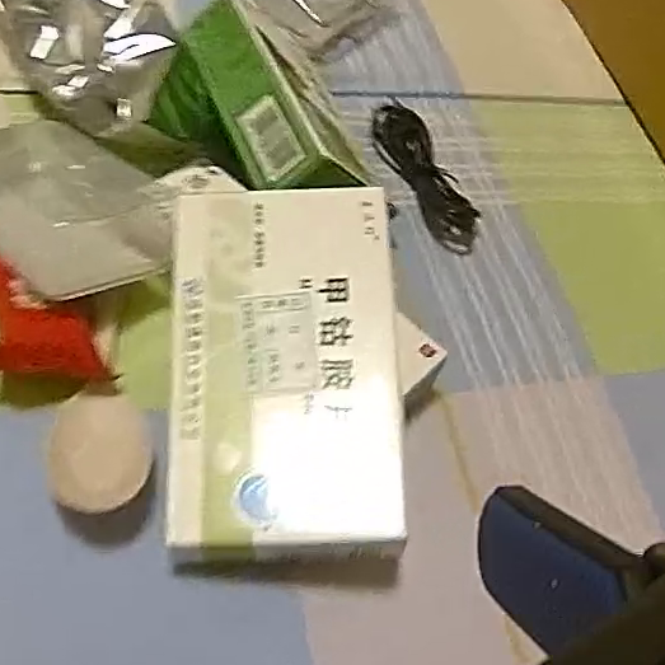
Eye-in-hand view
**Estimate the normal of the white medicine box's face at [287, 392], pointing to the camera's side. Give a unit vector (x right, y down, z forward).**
(0.02, -0.39, -0.92)

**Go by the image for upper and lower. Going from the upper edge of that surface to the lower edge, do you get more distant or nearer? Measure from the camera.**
Nearer

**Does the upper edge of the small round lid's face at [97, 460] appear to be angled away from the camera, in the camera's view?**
Yes

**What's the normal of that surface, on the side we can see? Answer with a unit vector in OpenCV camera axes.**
(0.15, -0.79, -0.59)

